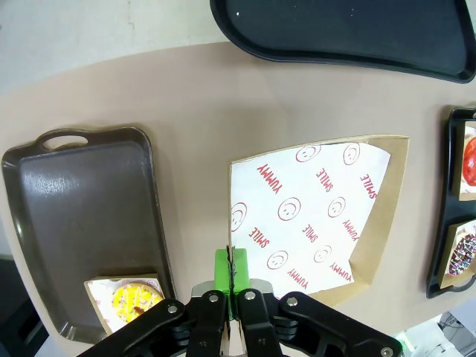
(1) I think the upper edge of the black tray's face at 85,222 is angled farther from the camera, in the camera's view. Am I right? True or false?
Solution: False
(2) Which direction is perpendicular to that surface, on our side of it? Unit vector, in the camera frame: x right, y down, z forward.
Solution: x=0.04, y=0.20, z=-0.98
